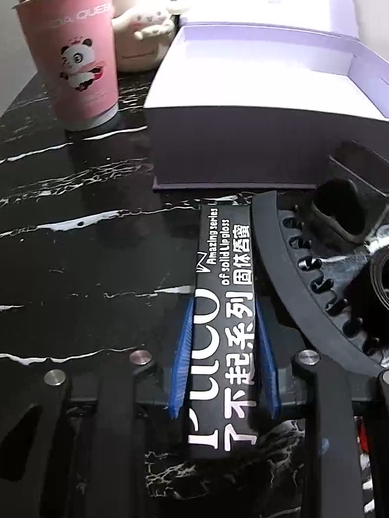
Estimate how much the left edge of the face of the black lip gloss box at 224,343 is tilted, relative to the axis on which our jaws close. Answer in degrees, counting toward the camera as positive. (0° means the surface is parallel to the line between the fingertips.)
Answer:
1
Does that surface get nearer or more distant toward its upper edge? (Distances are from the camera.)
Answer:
more distant
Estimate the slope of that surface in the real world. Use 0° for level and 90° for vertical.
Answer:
1°
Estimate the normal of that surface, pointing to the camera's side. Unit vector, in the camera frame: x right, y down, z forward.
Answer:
x=-0.05, y=-0.52, z=-0.85
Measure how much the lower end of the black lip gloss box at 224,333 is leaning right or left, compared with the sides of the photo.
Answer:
left by 2°
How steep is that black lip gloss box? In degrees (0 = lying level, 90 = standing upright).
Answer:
1°
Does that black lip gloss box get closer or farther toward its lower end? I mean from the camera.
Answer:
closer
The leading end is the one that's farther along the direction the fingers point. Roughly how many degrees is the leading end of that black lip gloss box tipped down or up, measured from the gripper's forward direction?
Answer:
up by 37°
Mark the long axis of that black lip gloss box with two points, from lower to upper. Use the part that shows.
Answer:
218,459 and 229,204
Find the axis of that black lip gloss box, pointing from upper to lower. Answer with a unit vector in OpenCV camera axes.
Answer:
x=-0.10, y=0.85, z=-0.52
